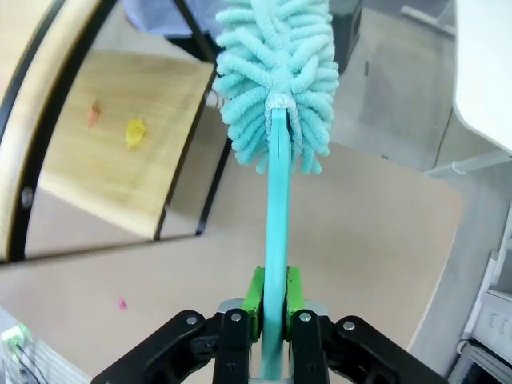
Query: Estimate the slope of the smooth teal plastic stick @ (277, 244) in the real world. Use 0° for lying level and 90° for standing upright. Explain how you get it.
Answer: Ends: upper (281, 109); lower (269, 379)
Axis, lower to upper (right, down, forward): x=0.04, y=-0.99, z=0.11
Up: x=-0.11, y=-0.09, z=-0.99
Result: 1 degree.
